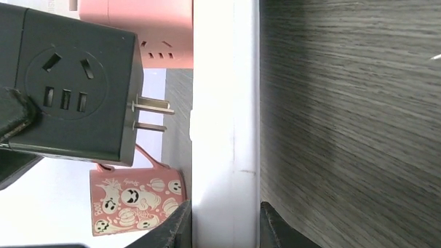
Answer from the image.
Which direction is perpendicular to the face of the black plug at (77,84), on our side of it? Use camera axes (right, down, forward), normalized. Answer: x=0.24, y=-0.16, z=-0.96
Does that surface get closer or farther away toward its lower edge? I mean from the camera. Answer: Closer.
